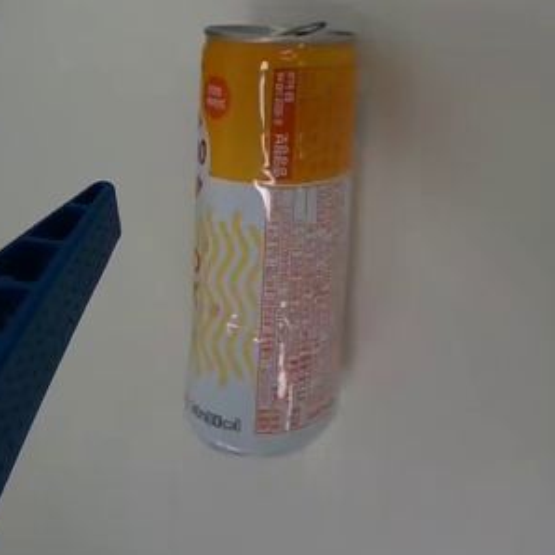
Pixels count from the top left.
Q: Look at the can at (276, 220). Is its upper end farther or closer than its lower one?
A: closer
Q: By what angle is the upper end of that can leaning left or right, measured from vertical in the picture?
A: right by 5°
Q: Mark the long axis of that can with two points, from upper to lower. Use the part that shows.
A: (293, 20) and (256, 453)
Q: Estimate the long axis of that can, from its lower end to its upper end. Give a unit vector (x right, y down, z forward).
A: [0.06, -0.93, -0.37]
